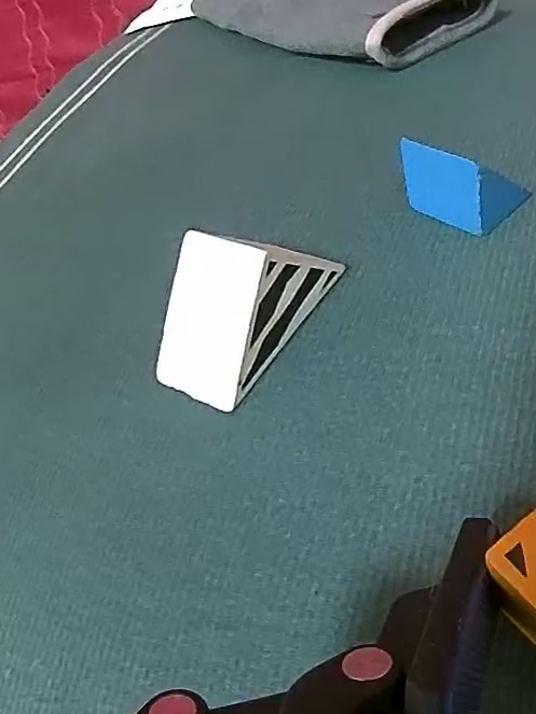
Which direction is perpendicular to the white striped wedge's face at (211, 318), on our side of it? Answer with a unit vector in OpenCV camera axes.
[-0.56, 0.05, -0.82]
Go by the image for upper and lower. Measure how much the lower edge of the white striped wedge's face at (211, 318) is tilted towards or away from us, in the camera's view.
0 deg
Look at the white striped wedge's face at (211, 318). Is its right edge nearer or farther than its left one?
Nearer
